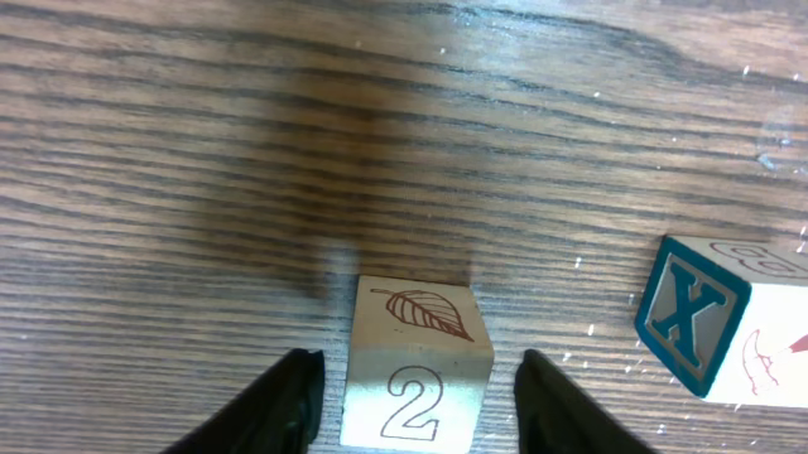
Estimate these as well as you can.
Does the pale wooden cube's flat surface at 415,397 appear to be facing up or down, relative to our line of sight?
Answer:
Down
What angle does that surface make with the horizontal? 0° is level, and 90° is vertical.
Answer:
2°
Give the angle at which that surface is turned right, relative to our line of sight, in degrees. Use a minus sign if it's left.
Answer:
5
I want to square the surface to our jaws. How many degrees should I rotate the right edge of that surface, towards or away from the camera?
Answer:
Turn it 2° towards the camera
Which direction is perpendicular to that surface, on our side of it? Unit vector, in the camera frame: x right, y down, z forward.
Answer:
[0.04, 0.30, -0.95]
